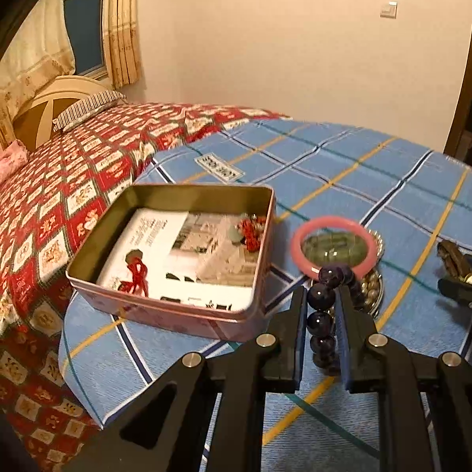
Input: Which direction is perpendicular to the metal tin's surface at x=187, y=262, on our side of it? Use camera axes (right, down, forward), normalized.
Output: x=-0.13, y=-0.72, z=-0.69
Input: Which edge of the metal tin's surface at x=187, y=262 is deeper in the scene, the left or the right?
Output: Left.
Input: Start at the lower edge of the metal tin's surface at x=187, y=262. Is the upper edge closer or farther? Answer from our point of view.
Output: Farther.
